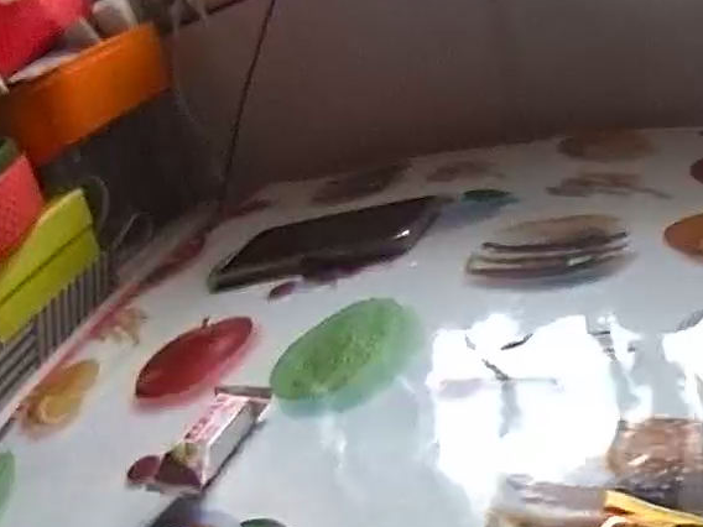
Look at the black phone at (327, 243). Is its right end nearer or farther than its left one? nearer
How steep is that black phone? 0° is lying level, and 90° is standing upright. 1 degree
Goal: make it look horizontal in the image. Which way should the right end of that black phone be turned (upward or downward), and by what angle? turn it down by 14 degrees
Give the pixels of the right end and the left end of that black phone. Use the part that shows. (448, 216) and (207, 274)
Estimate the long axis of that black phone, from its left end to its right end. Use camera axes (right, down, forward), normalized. [0.87, -0.17, -0.46]
